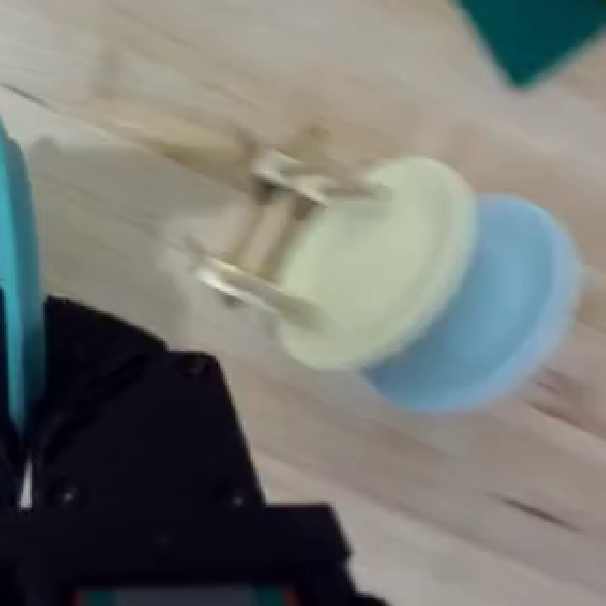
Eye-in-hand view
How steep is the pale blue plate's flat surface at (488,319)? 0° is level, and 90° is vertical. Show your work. Normal (right, down, forward): [-0.73, -0.40, -0.56]
Up: [0.40, 0.15, -0.91]
Result: 81°
